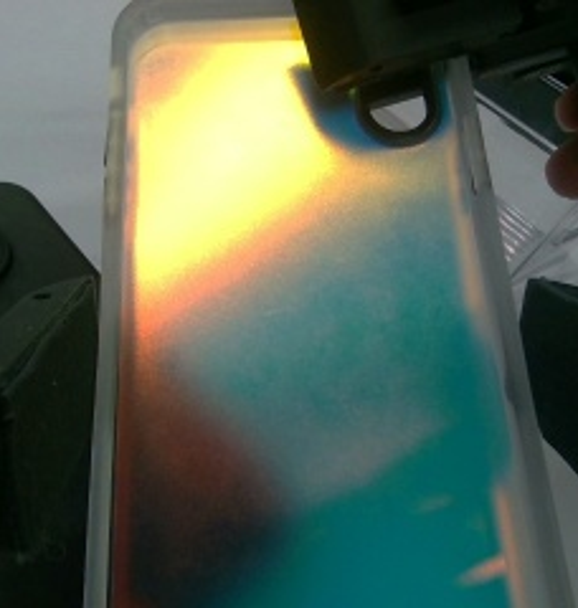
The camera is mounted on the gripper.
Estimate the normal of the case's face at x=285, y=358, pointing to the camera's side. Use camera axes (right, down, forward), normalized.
[0.04, -0.30, -0.95]
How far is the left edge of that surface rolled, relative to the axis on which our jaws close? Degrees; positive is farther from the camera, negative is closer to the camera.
2
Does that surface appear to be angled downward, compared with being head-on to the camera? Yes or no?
no
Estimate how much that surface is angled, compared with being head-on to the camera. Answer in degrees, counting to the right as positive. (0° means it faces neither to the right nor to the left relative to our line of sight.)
2
